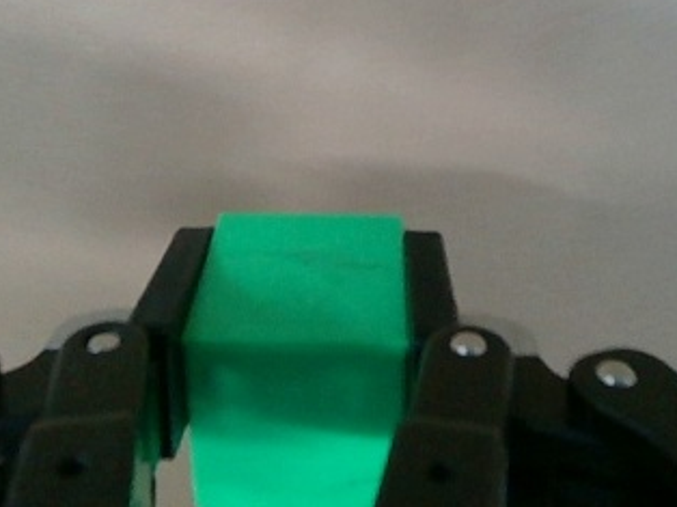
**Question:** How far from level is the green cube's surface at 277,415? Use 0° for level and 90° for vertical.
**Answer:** 6 degrees

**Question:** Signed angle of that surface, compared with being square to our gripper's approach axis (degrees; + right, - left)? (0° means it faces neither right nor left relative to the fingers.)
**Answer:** 0

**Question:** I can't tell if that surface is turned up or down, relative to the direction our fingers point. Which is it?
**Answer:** down

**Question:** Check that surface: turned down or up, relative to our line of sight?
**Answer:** down

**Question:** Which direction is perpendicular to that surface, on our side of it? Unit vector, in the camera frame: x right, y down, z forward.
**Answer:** (-0.02, 0.56, -0.83)

